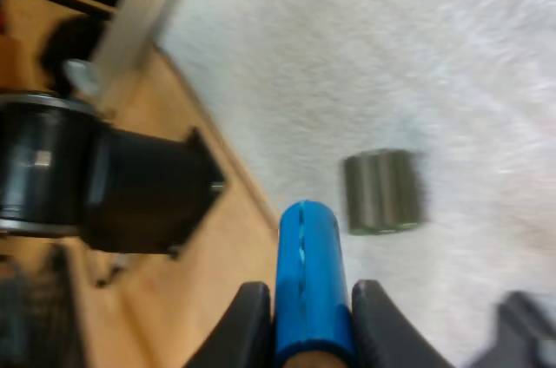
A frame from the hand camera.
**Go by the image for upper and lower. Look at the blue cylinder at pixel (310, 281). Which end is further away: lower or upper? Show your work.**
Ends: upper (306, 200); lower (313, 367)
Axis, lower to upper (right, down, forward): [0.04, -0.37, 0.93]
Result: upper

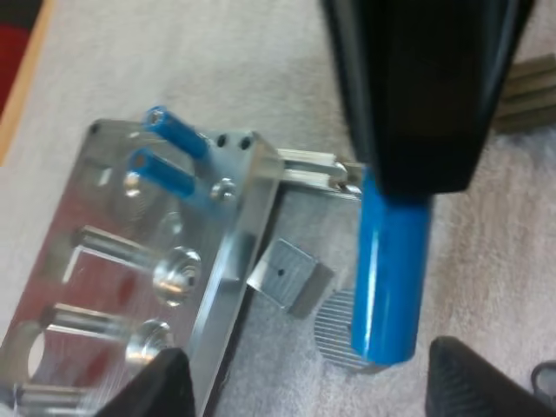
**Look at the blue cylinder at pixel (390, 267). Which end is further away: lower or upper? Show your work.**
Ends: upper (397, 172); lower (383, 365)
Axis, lower to upper (right, down, forward): [-0.02, -0.92, -0.38]
Result: lower

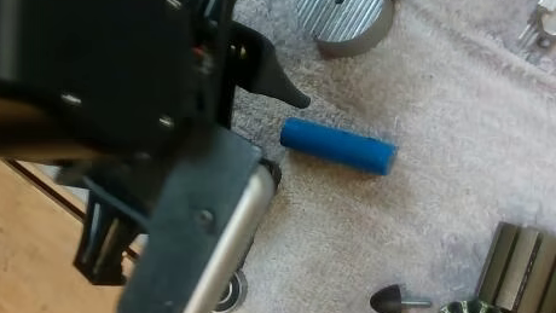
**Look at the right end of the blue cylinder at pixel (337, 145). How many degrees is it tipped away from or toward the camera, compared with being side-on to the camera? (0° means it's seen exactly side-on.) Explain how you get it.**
Ends: right (394, 161); left (281, 130)
Axis, left to right (right, down, forward): [0.90, 0.27, -0.33]
Result: toward by 15°

